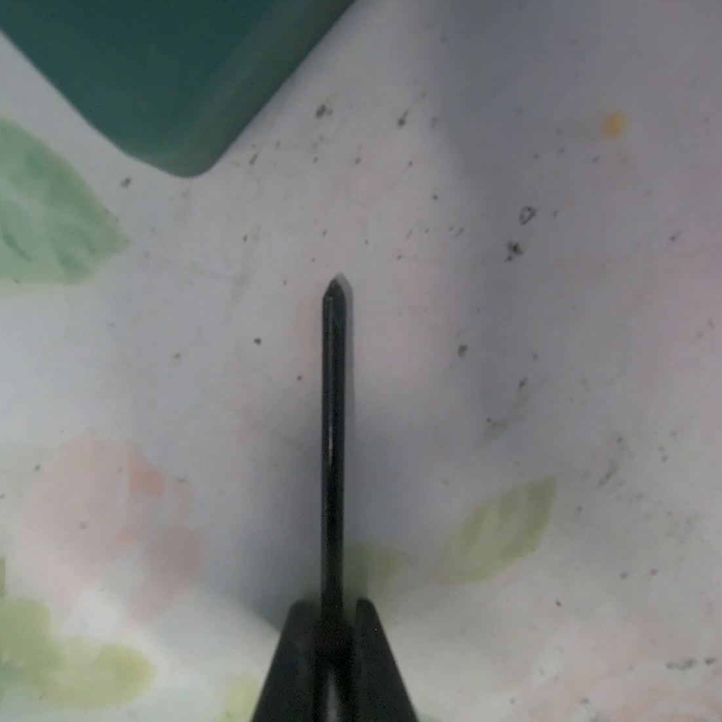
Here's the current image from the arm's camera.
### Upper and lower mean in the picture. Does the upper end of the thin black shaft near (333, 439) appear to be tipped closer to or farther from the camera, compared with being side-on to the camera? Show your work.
Ends: upper (334, 279); lower (331, 620)
Axis, lower to upper (right, down, forward): x=0.02, y=-0.98, z=-0.20
Result: closer to the camera

